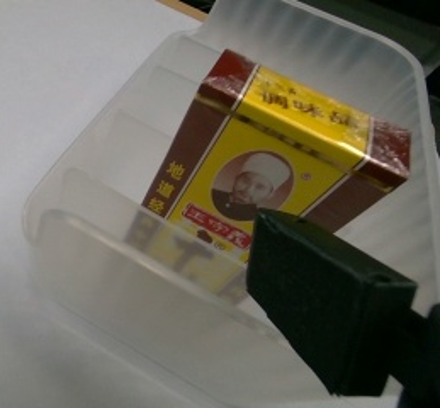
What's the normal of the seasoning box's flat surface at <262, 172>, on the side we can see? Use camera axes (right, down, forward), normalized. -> (-0.20, 0.68, -0.71)
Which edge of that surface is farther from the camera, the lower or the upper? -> the lower edge
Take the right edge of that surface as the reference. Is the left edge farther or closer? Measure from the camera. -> farther
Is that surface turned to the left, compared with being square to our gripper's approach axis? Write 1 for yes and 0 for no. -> 1
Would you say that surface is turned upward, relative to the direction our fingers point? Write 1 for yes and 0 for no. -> 0
